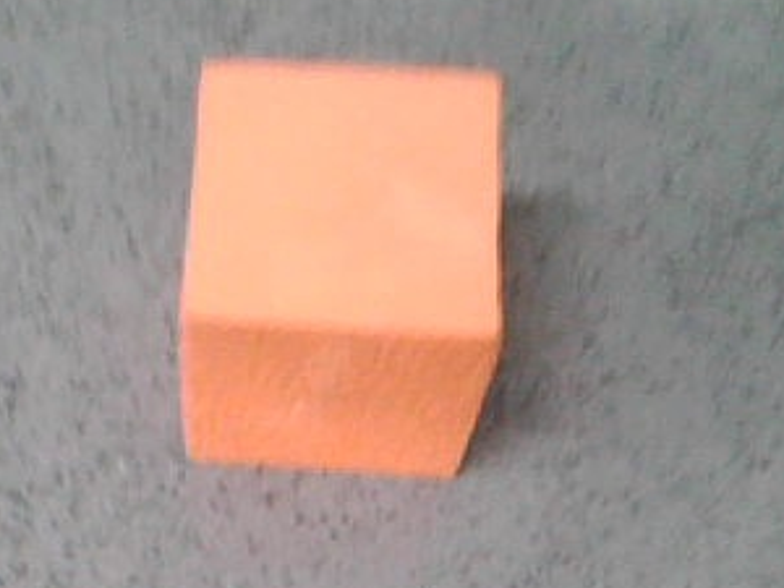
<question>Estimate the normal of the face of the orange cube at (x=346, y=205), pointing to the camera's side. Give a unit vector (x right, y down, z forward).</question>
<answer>(0.11, -0.58, -0.80)</answer>
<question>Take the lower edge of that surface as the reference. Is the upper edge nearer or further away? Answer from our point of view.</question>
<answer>further away</answer>
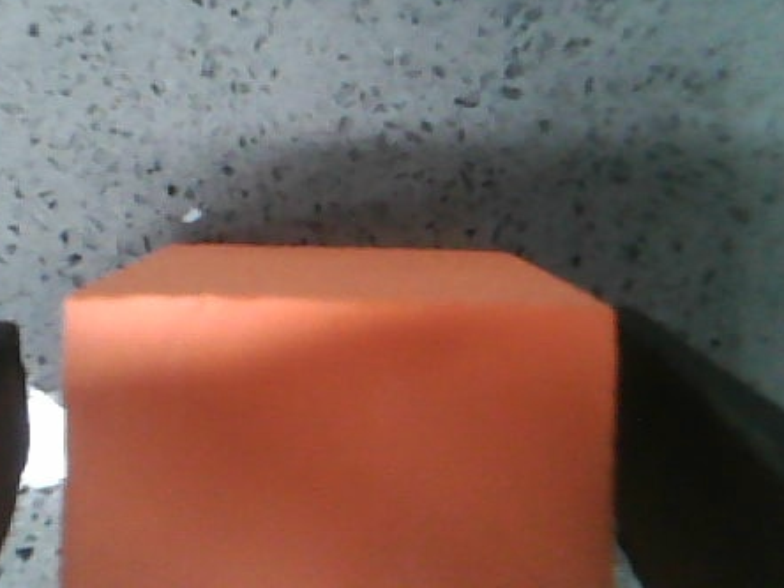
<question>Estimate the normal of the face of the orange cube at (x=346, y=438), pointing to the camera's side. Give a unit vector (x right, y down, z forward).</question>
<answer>(0.06, 0.08, -0.99)</answer>
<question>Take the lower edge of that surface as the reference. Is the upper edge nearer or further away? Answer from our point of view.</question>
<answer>nearer</answer>
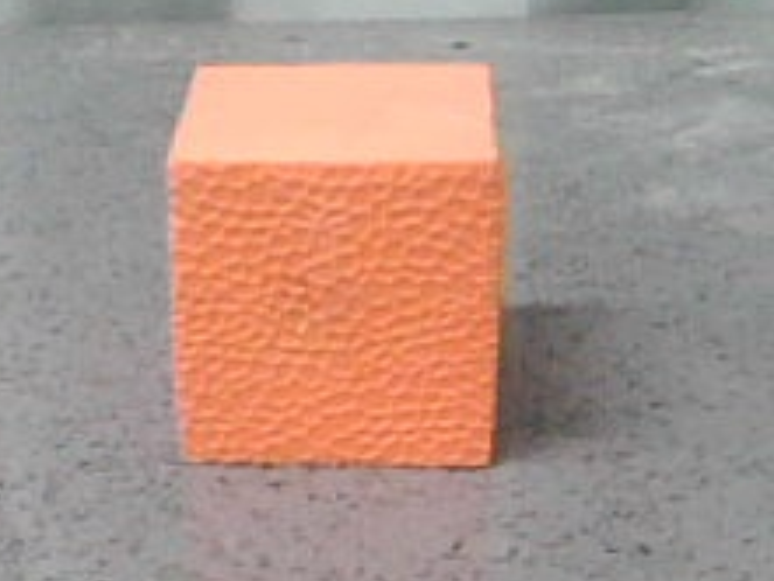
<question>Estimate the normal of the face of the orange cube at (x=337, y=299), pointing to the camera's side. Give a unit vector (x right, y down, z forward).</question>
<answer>(-0.02, 0.39, -0.92)</answer>
